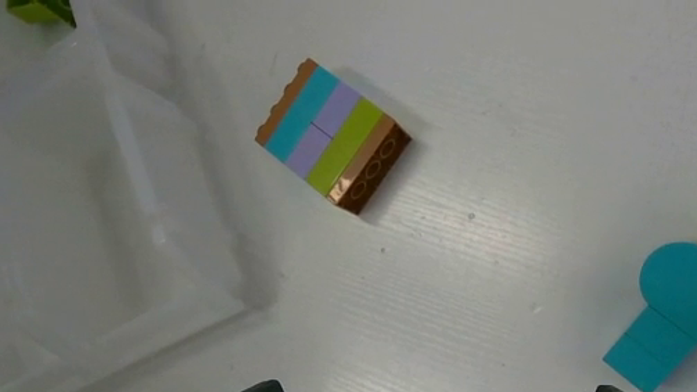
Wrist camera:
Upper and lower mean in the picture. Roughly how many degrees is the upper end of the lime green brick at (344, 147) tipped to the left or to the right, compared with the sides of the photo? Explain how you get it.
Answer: Ends: upper (373, 104); lower (315, 189)
Result: 34° right.
